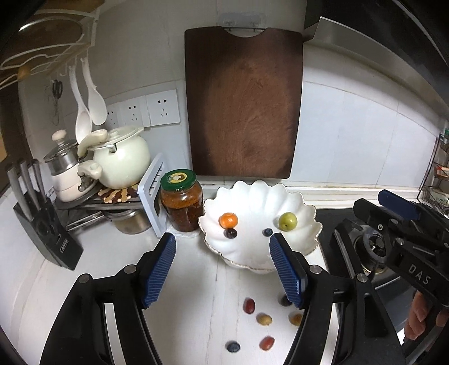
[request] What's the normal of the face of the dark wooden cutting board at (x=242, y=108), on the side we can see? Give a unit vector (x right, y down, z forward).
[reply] x=-0.08, y=0.54, z=-0.84
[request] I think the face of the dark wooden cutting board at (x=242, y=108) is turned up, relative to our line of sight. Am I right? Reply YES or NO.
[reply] NO
